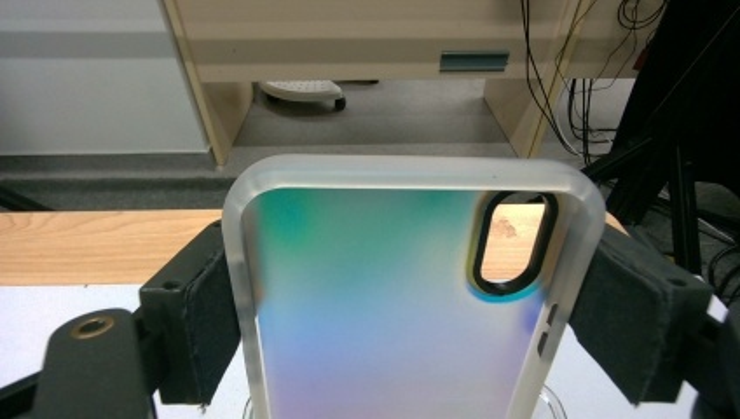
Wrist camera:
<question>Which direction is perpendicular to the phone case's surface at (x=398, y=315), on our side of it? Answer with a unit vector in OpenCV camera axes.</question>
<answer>[0.08, 0.44, -0.89]</answer>
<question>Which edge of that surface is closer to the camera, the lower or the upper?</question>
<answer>Upper</answer>
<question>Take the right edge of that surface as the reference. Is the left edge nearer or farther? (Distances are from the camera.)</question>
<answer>Nearer</answer>
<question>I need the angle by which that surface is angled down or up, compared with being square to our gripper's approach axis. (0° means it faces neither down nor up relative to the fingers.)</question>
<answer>Down by 8 deg</answer>
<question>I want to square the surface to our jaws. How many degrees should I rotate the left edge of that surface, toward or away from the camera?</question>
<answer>Turn it away from the camera by 4 deg</answer>
